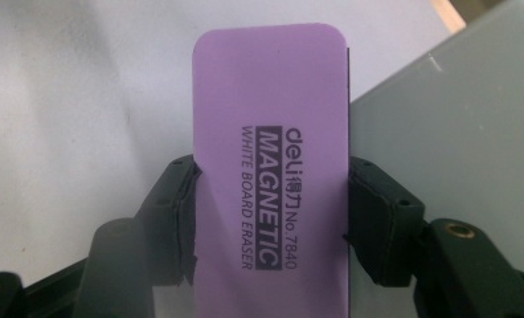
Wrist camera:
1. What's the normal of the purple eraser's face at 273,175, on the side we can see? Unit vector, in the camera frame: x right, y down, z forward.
[-0.05, -0.06, -1.00]
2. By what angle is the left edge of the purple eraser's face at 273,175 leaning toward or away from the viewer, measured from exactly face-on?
0 degrees
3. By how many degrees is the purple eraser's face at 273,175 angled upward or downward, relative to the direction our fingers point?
up by 20 degrees
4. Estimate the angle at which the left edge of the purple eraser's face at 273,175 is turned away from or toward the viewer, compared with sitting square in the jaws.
away by 7 degrees
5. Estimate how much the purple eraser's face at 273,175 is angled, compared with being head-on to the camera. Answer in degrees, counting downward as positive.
0
